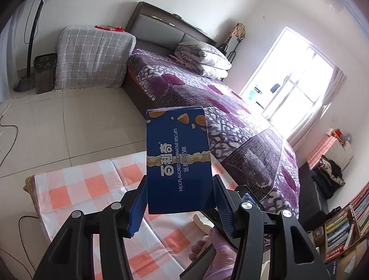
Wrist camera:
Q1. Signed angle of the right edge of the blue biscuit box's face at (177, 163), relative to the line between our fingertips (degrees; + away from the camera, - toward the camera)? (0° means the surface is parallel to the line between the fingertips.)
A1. 2

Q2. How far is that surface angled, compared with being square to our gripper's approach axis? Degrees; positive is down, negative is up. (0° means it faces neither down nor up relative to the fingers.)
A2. -31

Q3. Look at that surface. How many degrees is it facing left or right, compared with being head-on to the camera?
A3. 1° right

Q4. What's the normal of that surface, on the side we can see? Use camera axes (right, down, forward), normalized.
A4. (0.07, -0.30, -0.95)

